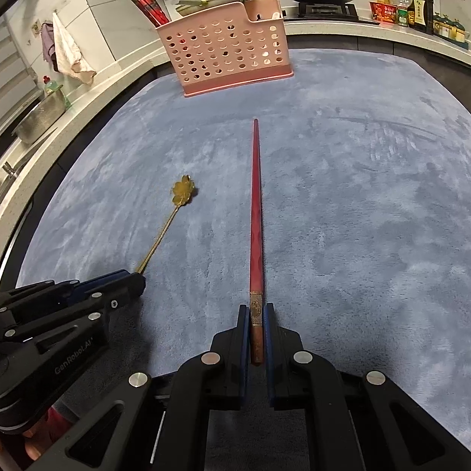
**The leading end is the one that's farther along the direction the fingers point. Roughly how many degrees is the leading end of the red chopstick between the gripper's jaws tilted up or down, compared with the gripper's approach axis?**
43 degrees up.

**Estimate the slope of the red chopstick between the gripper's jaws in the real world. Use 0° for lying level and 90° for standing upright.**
4 degrees.

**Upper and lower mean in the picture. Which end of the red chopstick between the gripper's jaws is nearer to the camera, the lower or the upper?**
The lower end.

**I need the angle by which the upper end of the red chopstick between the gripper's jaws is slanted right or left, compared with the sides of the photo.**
0 degrees.

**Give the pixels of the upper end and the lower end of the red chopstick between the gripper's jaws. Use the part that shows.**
(x=256, y=119) and (x=257, y=365)

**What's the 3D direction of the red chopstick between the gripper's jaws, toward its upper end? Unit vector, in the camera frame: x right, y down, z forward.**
[0.05, -0.80, 0.59]

